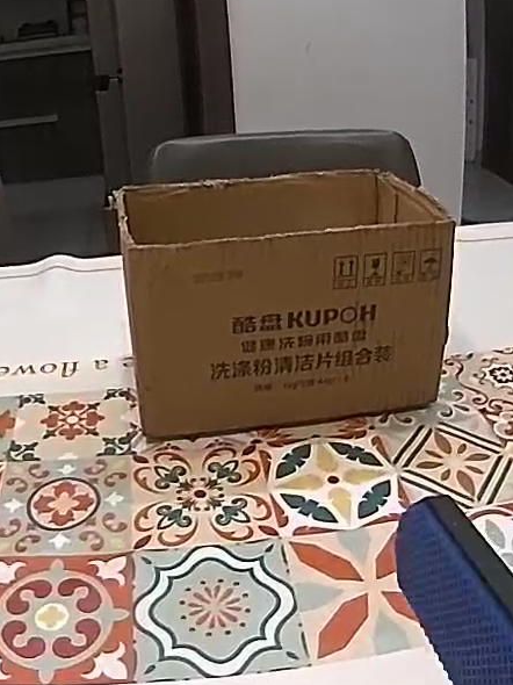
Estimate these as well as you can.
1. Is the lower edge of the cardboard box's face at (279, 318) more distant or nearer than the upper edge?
more distant
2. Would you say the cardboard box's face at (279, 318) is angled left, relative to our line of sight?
no
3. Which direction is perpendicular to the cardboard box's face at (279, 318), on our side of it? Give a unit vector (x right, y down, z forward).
x=0.19, y=0.47, z=-0.86
